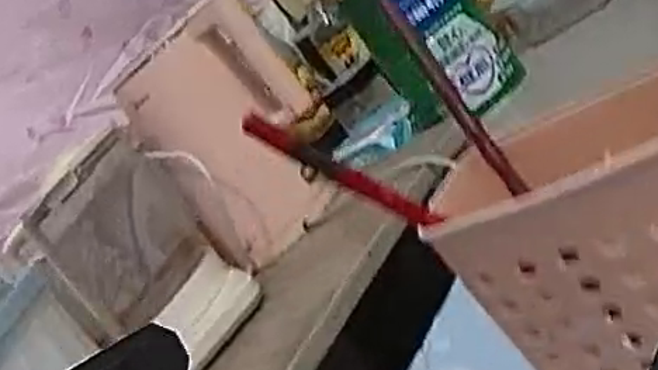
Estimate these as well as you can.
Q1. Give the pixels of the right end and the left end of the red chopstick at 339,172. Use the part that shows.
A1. 437,224 and 243,118

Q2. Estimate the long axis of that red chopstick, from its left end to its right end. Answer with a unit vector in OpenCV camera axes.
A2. x=0.89, y=0.45, z=0.06

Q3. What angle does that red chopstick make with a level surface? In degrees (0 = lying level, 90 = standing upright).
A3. 65 degrees.

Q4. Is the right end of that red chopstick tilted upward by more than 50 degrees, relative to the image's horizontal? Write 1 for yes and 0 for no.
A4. 0

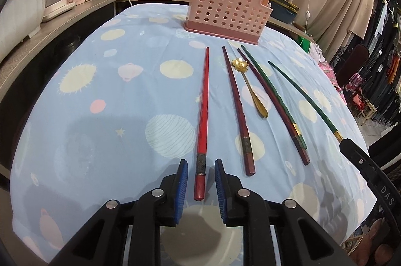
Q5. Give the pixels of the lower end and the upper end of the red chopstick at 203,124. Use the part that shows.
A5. 198,200 and 207,47

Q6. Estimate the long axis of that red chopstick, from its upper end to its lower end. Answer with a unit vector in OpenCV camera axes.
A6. x=-0.06, y=0.84, z=-0.54

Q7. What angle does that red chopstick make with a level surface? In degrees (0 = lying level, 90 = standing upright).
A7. 1 degree.

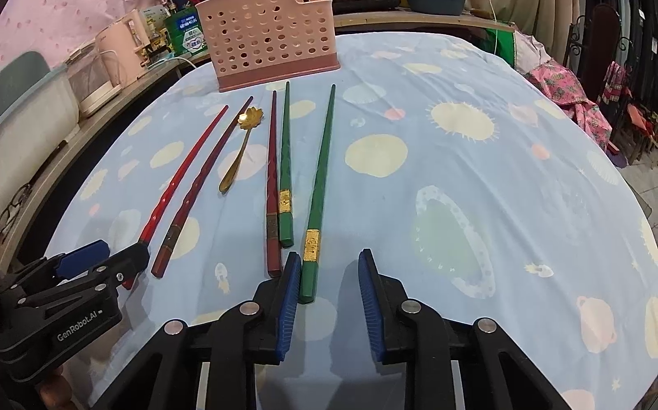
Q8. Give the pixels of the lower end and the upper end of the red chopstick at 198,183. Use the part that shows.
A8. 155,276 and 252,96

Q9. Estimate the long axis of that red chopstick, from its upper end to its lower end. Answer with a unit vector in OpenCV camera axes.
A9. x=-0.05, y=0.75, z=-0.66

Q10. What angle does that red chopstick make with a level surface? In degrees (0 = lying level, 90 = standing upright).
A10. 1 degree.

